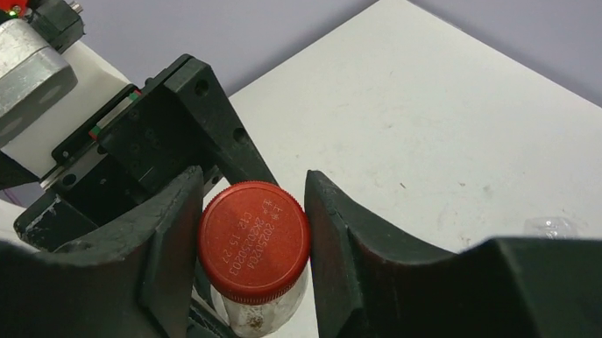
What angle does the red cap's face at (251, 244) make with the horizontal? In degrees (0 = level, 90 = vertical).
16 degrees
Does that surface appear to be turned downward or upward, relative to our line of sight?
up
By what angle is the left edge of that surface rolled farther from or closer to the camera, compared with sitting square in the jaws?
0 degrees
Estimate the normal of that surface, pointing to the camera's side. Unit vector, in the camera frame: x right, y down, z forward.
(0.11, -0.38, -0.92)
